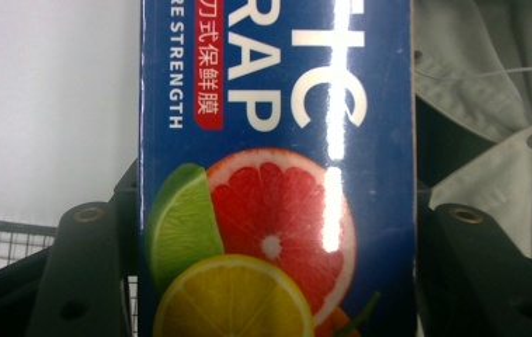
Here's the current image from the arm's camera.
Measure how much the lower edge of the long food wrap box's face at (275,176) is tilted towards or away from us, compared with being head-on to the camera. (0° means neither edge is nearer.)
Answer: Away by 4°.
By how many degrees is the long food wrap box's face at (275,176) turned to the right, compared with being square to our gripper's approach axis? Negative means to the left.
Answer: 0
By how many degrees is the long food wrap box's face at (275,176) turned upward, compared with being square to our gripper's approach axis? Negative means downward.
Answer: 15
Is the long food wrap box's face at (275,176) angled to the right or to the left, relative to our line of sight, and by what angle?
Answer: Right by 8°.
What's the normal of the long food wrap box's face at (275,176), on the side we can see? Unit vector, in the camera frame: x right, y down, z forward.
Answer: [0.10, 0.05, -0.99]
